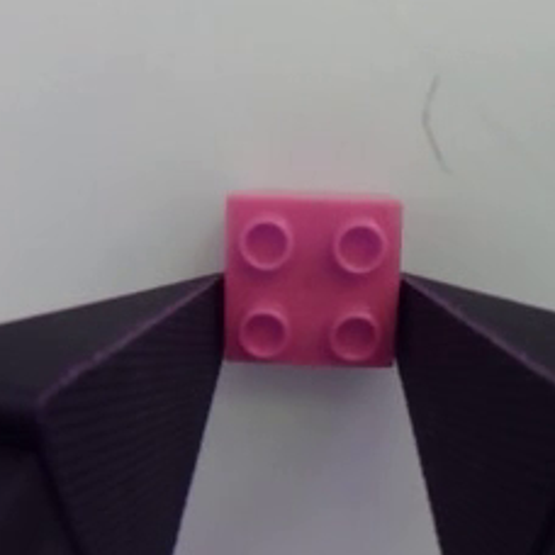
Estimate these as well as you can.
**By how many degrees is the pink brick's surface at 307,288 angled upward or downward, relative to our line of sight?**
13 degrees down

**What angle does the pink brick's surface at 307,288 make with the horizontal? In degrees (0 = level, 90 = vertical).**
2 degrees

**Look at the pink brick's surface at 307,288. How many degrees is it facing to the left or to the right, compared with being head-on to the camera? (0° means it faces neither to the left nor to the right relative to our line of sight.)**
0 degrees

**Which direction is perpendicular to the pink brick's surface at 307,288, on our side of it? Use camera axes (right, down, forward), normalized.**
[-0.06, 0.20, -0.98]

